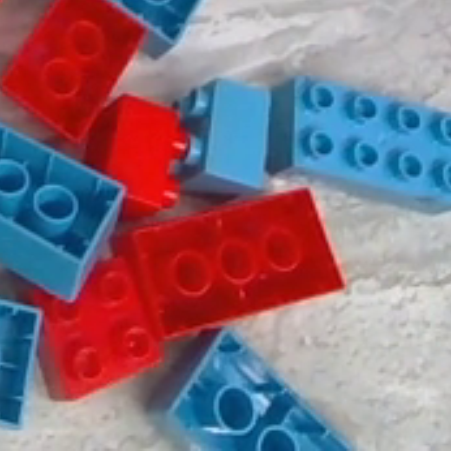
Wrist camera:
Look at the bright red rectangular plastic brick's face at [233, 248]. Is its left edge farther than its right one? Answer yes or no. no
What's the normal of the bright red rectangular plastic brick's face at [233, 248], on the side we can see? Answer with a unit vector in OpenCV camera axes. x=0.34, y=-0.12, z=-0.93
